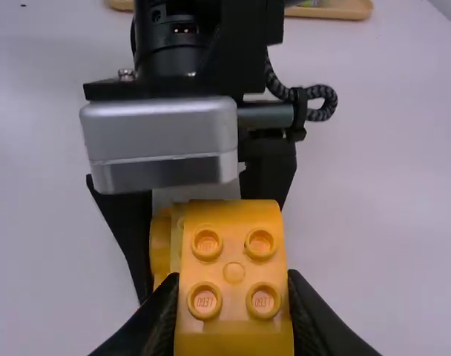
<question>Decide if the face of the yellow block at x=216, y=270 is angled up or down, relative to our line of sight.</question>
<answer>up</answer>
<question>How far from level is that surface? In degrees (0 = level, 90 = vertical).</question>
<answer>3°</answer>
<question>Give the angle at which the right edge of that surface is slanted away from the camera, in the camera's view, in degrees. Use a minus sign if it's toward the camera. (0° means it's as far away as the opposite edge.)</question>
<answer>0</answer>
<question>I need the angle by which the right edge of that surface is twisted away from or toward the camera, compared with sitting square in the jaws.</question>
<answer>4° away from the camera</answer>
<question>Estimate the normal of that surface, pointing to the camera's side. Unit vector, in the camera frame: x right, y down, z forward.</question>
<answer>[0.03, -0.56, -0.83]</answer>
